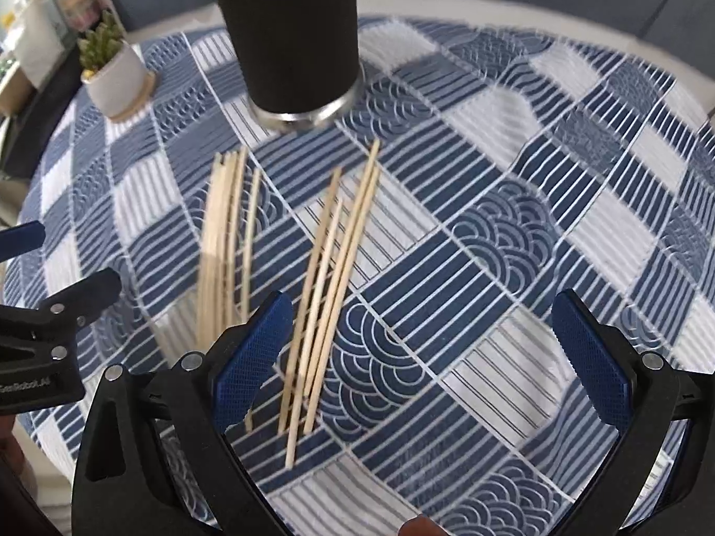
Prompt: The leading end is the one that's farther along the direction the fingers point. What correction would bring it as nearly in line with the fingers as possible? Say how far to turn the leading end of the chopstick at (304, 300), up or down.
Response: turn it down by 48°

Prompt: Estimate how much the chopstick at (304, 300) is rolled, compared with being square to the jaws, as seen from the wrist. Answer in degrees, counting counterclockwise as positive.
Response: -10

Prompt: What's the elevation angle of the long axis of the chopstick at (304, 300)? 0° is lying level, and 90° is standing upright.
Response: 1°

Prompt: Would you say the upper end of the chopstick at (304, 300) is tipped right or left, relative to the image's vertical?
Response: right

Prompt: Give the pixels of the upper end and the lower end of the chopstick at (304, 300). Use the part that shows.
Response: (339, 167) and (281, 434)

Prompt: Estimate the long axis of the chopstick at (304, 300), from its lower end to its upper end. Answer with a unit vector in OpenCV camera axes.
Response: [0.20, -0.95, 0.24]

